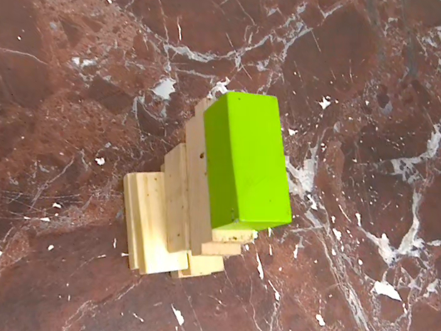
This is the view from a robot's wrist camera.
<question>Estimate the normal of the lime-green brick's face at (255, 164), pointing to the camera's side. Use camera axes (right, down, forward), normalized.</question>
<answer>(0.46, -0.26, -0.85)</answer>
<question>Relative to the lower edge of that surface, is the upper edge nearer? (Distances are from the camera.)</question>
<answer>no</answer>
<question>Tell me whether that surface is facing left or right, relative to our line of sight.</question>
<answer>right</answer>
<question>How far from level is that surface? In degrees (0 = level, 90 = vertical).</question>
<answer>1 deg</answer>
